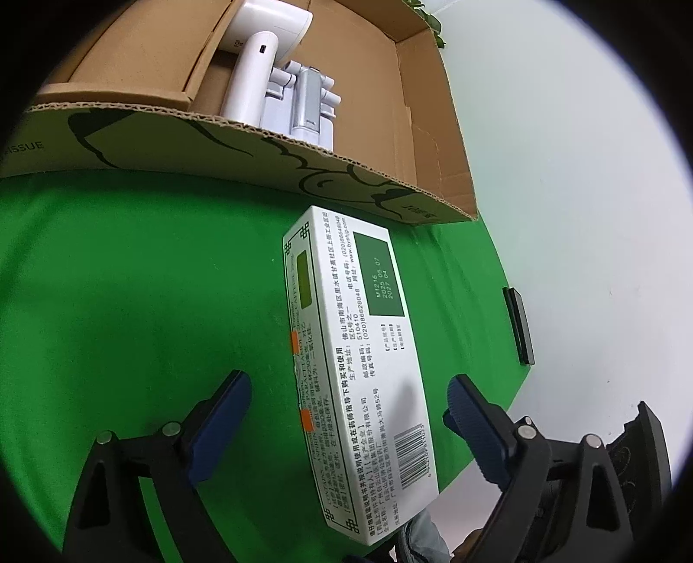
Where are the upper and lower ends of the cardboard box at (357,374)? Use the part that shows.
(324,204) and (391,540)
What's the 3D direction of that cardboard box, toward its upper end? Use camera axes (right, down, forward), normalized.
[-0.19, -0.93, 0.33]
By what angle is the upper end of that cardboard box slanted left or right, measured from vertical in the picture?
Left by 11°
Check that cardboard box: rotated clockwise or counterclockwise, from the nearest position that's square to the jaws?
Counterclockwise
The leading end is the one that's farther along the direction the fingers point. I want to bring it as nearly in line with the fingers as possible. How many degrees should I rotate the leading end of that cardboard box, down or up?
Turn it down by 59°
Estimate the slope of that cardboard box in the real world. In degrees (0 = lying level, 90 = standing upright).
2°
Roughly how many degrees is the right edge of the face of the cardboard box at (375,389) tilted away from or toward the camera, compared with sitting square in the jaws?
Away by 36°
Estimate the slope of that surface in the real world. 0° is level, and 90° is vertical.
4°
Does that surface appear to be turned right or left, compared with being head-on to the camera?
Right
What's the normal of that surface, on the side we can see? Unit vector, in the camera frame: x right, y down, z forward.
[0.59, -0.35, -0.73]
